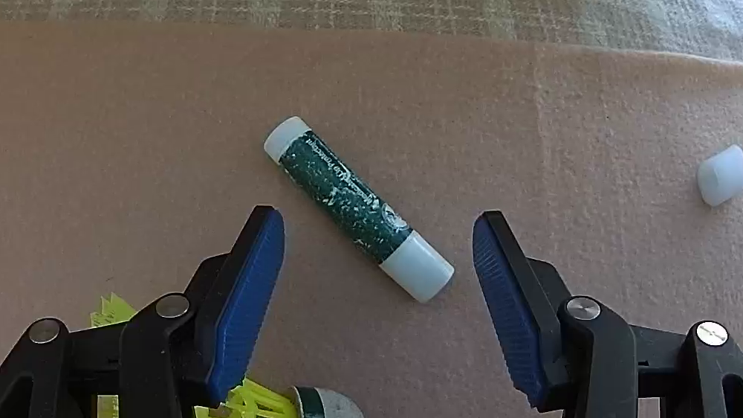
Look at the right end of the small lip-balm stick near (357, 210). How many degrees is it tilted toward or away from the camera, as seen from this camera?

2 degrees toward

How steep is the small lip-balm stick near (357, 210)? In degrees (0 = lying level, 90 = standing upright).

1 degree

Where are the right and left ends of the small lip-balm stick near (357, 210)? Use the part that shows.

(440, 289) and (276, 127)

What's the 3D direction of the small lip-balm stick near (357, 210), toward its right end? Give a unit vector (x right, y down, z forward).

[0.71, 0.70, -0.01]

